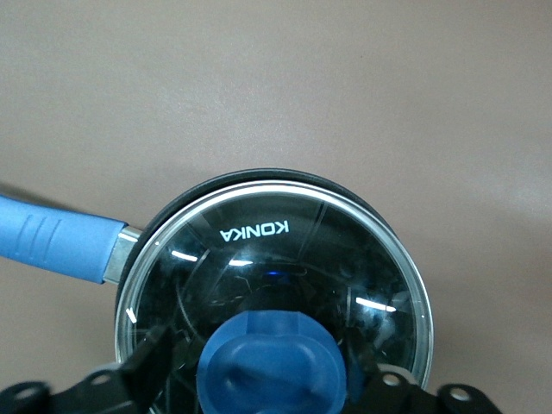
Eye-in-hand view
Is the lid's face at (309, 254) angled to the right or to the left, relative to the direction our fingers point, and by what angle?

2° right

